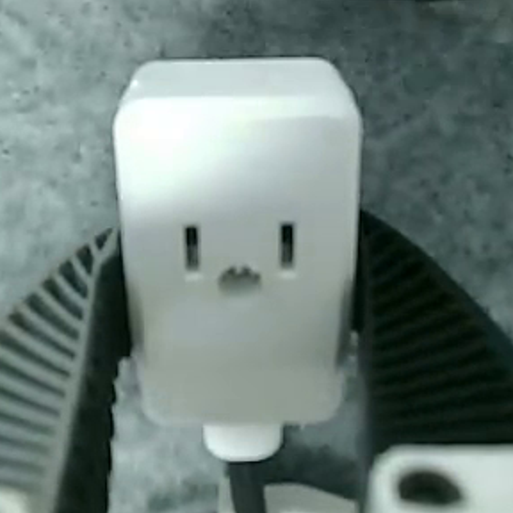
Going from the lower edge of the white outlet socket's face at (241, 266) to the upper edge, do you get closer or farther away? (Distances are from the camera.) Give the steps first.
Normal (right, down, forward): (0.01, 0.48, -0.88)
Result: Closer

